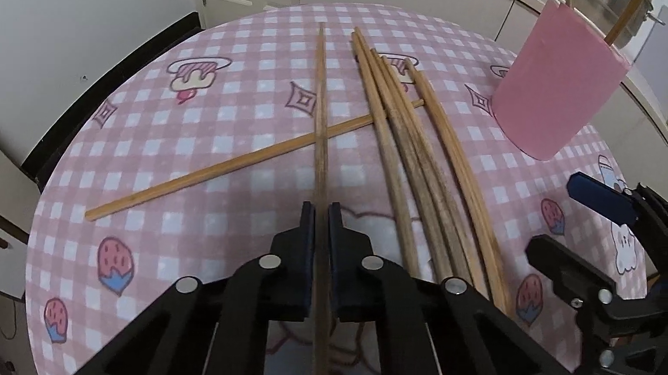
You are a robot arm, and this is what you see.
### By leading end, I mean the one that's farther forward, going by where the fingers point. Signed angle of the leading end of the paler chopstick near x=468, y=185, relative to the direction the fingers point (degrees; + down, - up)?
-40

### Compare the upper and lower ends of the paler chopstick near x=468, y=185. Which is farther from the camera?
upper

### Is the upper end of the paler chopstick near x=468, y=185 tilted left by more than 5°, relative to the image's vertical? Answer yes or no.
yes

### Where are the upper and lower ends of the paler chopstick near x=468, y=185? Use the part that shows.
x=410, y=60 and x=505, y=317

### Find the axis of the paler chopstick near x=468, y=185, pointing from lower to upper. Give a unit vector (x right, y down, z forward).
(-0.14, -0.89, 0.43)

